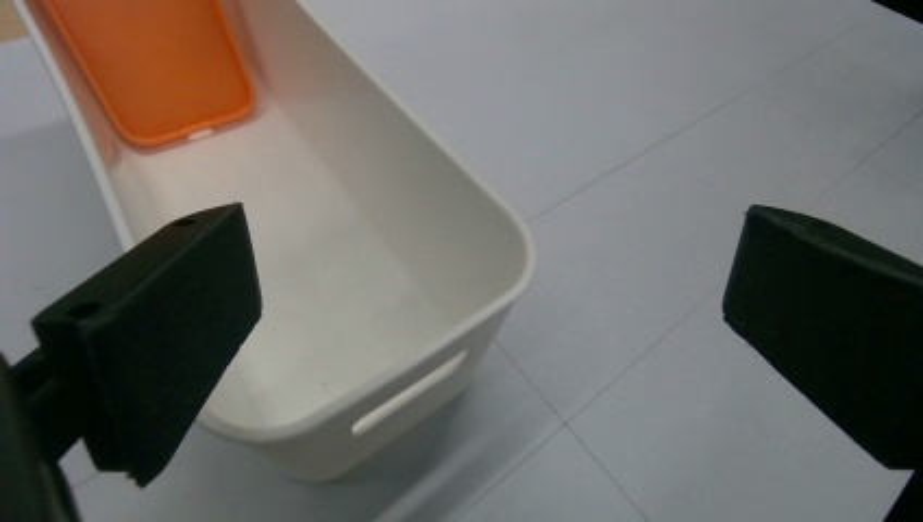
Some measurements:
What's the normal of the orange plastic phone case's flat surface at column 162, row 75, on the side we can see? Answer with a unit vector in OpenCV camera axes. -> [0.55, 0.38, -0.74]
